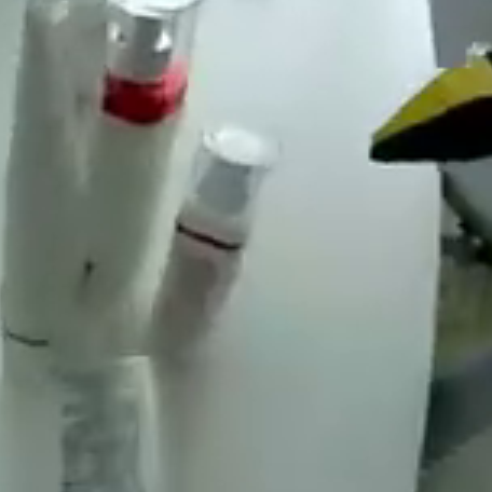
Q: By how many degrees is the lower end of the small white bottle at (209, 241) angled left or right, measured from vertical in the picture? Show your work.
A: Ends: lower (171, 352); upper (245, 130)
Result: 18° left.
